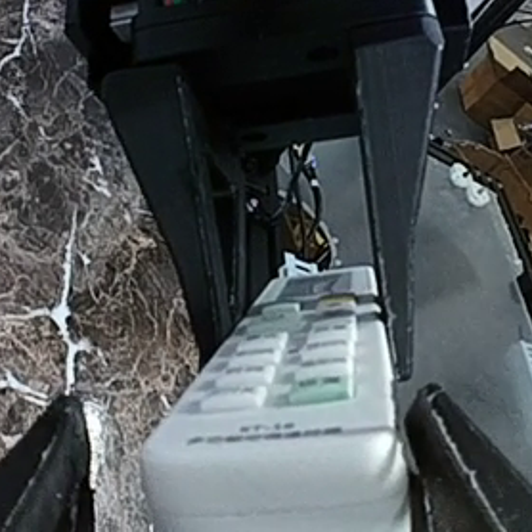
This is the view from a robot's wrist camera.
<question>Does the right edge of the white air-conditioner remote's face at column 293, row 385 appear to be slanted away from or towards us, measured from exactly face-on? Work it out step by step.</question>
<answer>Normal (right, down, forward): [-0.16, -0.97, -0.18]
Result: towards us</answer>
